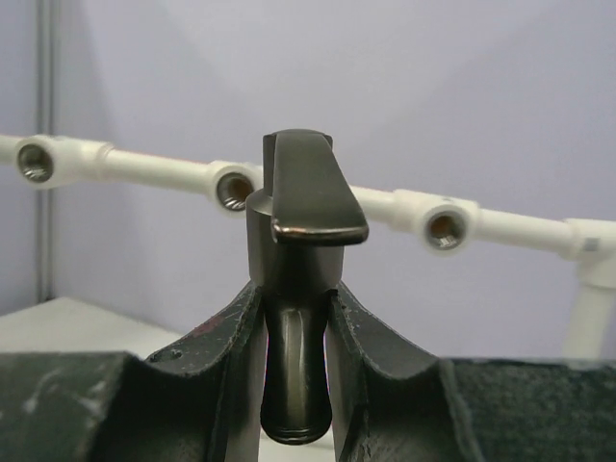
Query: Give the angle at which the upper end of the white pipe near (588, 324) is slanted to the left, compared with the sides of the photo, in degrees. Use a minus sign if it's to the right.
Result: -17
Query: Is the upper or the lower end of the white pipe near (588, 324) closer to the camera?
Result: upper
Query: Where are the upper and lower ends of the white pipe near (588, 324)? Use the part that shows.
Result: (600, 286) and (577, 362)
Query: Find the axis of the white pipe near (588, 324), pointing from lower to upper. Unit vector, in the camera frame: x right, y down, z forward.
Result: [0.09, -0.97, -0.23]
